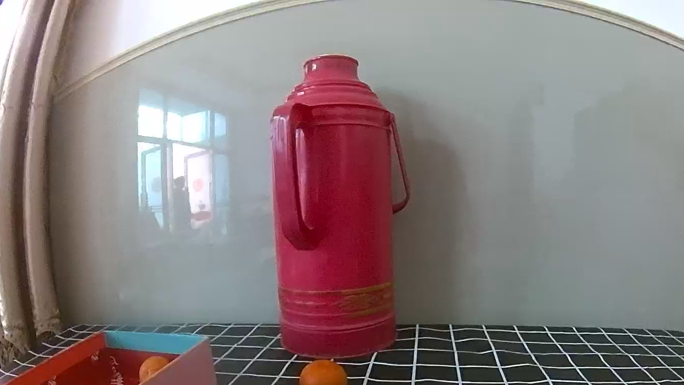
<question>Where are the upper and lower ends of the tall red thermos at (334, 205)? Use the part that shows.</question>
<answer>(338, 54) and (336, 358)</answer>
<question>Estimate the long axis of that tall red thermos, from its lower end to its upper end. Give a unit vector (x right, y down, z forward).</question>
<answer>[0.00, -1.00, 0.01]</answer>
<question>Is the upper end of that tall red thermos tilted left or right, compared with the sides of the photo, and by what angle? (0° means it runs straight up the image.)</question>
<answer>0 deg</answer>
